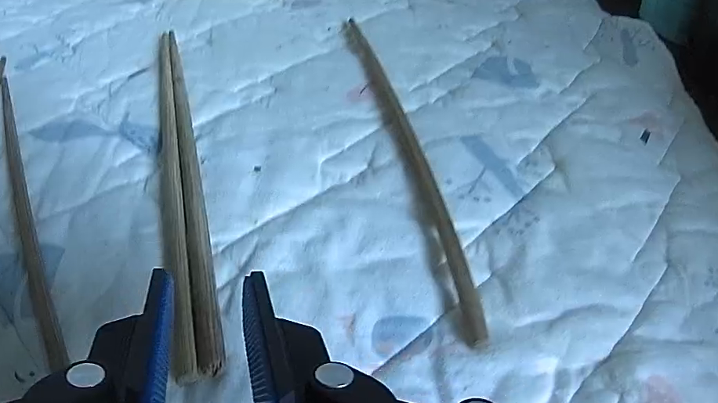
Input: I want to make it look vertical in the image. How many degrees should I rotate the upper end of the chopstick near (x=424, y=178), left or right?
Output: Turn it right by 23 degrees
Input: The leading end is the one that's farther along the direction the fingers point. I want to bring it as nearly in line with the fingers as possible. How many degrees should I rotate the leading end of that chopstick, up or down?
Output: Turn it down by 26 degrees
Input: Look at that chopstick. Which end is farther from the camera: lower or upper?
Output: Upper
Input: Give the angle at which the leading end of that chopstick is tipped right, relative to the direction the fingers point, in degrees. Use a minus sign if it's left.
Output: 2
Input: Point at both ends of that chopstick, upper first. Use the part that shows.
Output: (x=347, y=19) and (x=484, y=343)
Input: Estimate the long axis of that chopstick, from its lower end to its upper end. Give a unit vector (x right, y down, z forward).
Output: [-0.20, -0.71, 0.68]
